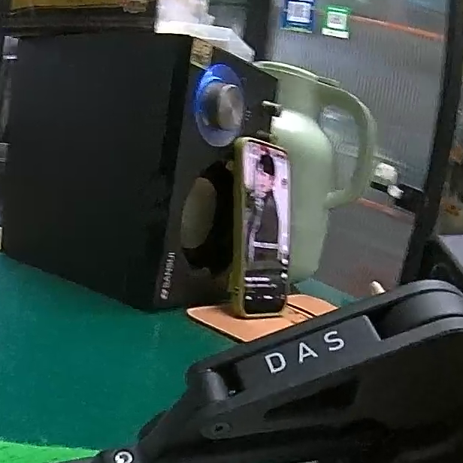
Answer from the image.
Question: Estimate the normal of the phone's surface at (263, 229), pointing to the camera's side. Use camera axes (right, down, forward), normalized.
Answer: [0.79, 0.03, -0.61]

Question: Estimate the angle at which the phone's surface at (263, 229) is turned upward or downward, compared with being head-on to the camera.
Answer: 3 deg down

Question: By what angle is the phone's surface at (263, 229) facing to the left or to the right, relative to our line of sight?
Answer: 56 deg right

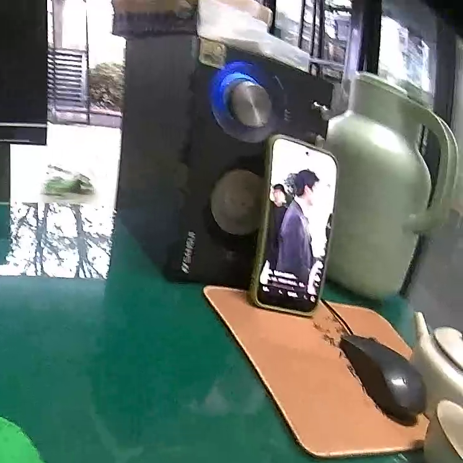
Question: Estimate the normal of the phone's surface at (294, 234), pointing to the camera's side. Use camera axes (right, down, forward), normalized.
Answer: [0.38, 0.14, -0.91]

